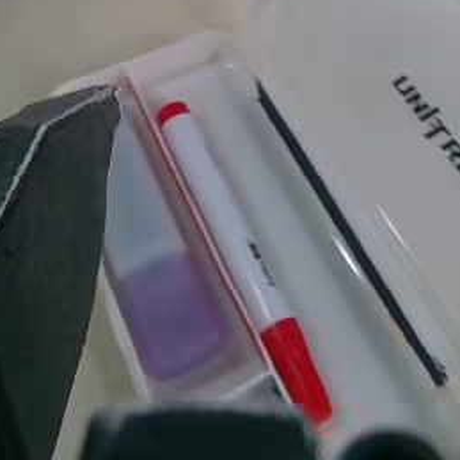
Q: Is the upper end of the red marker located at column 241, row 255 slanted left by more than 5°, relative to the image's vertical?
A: yep
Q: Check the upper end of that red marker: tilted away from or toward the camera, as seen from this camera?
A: away
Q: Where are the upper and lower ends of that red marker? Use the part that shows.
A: column 168, row 103 and column 322, row 423
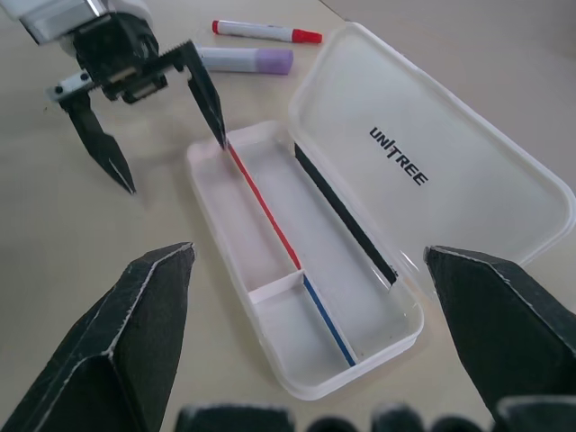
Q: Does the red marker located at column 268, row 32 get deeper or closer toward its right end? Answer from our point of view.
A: closer
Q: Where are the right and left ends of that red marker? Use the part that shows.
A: column 322, row 38 and column 212, row 26
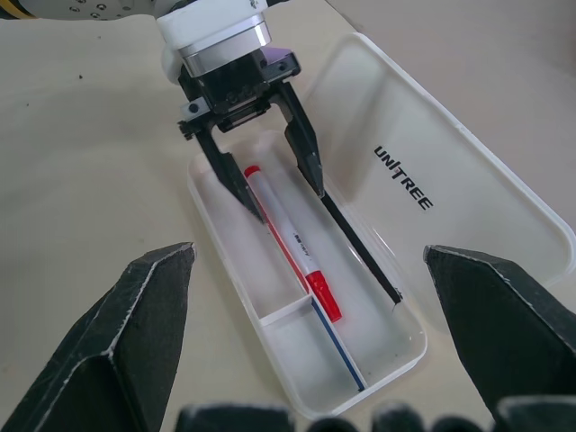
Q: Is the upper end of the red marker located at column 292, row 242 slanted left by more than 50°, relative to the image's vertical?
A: nope
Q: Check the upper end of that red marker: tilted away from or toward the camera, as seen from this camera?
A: away
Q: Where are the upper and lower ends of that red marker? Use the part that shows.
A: column 247, row 167 and column 337, row 320
